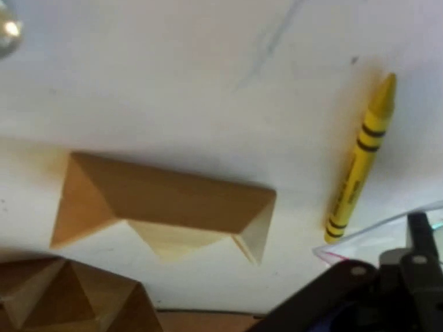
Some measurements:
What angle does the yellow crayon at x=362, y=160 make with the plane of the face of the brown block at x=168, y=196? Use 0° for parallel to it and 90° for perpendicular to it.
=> 73 deg.
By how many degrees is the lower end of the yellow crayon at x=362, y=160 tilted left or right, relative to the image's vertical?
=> Left by 21 deg.
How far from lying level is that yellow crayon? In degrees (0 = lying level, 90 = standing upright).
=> 1 deg.
